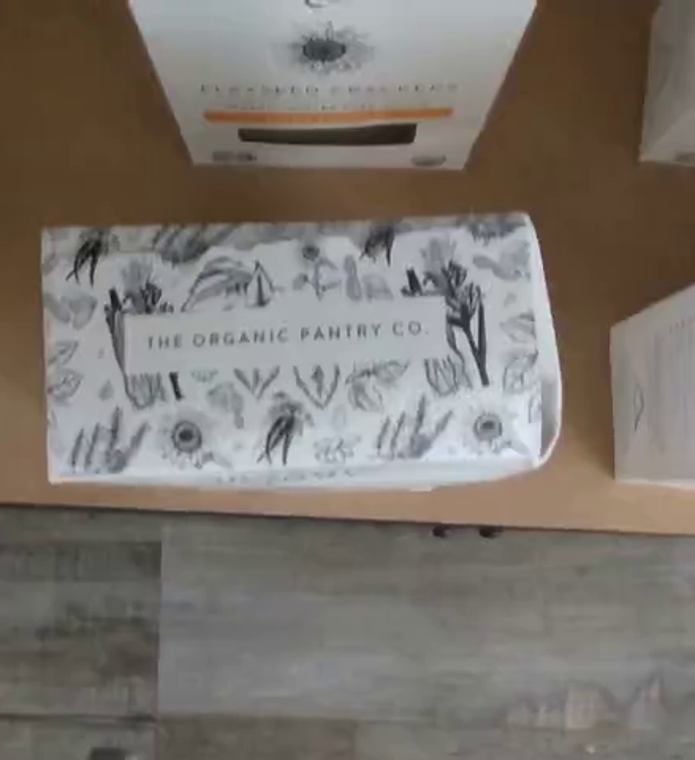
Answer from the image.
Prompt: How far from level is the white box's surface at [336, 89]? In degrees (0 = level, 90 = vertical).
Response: 89 deg

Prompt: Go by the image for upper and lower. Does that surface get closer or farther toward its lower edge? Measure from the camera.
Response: farther

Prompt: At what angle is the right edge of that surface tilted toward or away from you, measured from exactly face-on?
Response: away by 2 deg

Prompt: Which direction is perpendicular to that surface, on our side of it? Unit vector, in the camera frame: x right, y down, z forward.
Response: (0.00, 0.99, -0.13)

